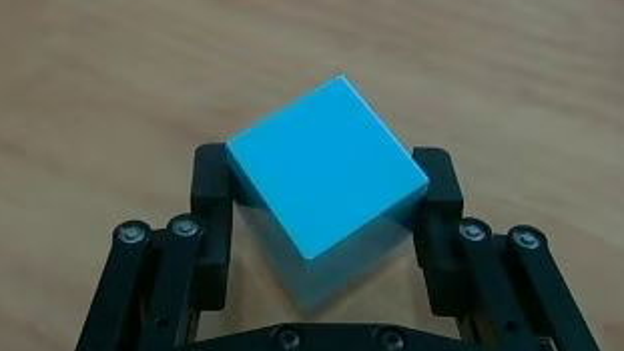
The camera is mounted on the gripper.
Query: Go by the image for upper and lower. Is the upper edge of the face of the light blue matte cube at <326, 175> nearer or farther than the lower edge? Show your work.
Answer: Normal (right, down, forward): [-0.03, -0.45, -0.89]
Result: farther
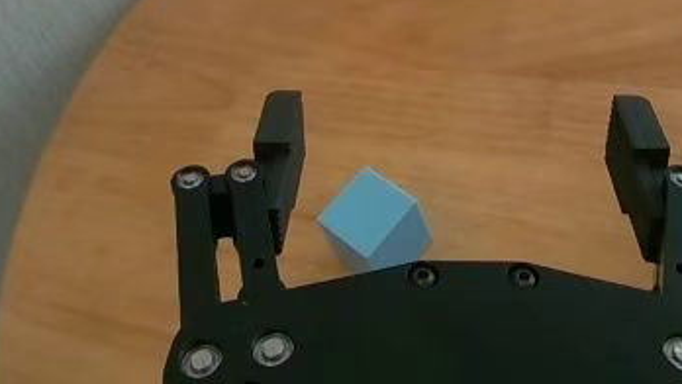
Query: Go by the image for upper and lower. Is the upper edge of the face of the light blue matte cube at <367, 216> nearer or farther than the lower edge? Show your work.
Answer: Normal (right, down, forward): [-0.29, -0.52, -0.80]
Result: farther
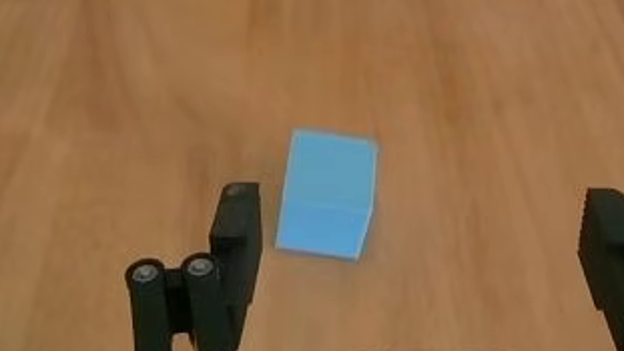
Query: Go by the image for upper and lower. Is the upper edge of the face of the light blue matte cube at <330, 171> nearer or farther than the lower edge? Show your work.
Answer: Normal (right, down, forward): [0.11, -0.59, -0.80]
Result: farther
